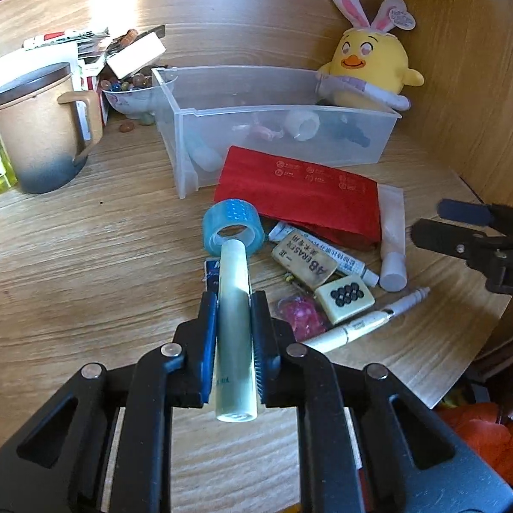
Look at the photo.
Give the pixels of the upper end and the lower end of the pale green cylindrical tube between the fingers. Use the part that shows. (232, 239) and (236, 422)
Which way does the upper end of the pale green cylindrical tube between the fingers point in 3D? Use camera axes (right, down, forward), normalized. [-0.08, -0.65, 0.75]
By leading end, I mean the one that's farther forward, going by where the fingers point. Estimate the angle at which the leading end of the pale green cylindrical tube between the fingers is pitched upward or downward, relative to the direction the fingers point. 20° upward
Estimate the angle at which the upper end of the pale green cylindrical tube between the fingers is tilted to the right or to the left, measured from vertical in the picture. 1° to the left
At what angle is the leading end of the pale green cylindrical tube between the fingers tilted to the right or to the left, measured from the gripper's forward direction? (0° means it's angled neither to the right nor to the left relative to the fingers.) 1° to the left
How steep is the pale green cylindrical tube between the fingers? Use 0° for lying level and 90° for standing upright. 12°
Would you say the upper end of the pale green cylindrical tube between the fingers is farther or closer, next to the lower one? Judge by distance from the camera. farther
